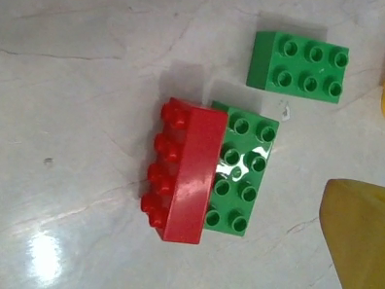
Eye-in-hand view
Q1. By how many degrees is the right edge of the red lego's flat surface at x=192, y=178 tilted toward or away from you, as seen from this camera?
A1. 22 degrees away from me

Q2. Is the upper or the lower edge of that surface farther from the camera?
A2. the lower edge

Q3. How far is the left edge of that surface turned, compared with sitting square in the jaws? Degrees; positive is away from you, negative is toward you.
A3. -14

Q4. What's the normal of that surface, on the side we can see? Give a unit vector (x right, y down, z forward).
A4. x=0.36, y=0.27, z=-0.89

